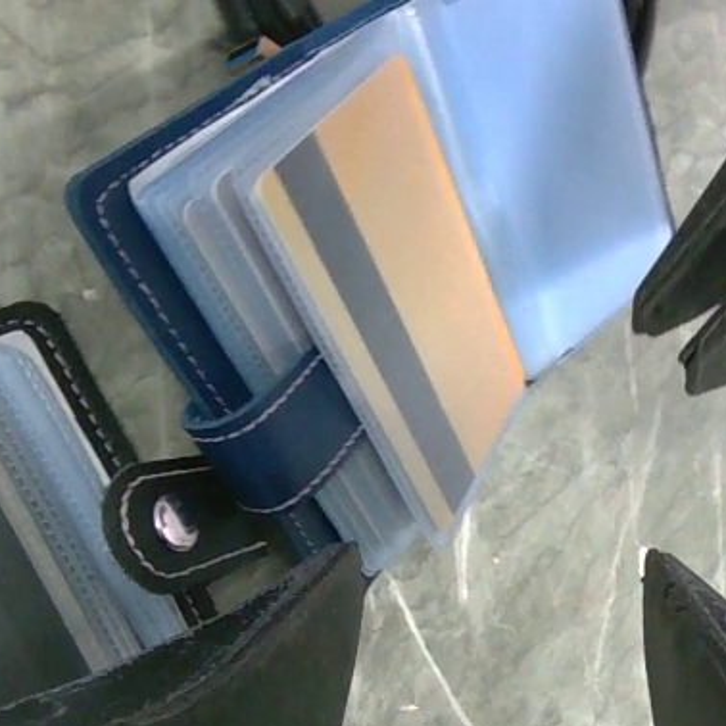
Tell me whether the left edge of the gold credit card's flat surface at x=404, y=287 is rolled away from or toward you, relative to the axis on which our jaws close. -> toward me
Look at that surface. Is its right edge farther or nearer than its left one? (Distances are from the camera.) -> farther
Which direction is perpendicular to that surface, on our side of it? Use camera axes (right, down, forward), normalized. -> [0.79, -0.01, -0.61]
